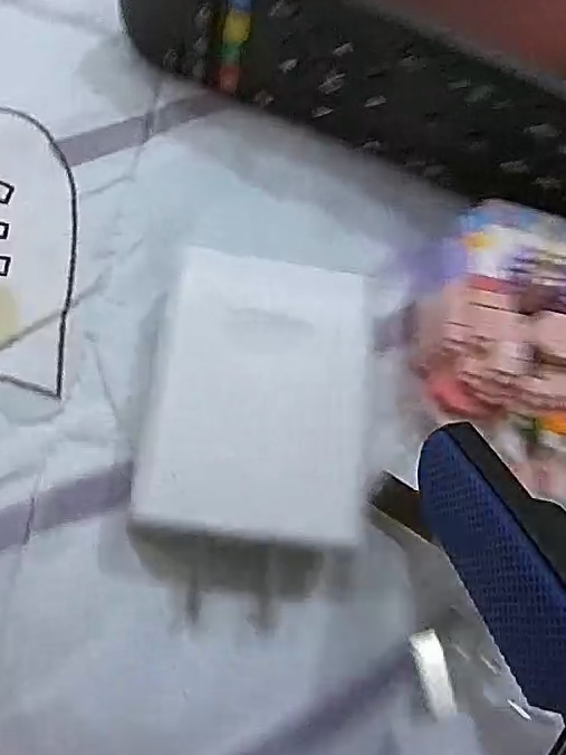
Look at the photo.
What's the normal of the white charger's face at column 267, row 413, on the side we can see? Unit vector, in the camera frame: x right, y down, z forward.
(0.24, -0.30, -0.93)

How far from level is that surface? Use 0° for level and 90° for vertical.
2 deg.

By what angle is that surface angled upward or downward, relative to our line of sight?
Up by 15 deg.

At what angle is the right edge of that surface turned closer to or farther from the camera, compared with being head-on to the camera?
Farther by 13 deg.

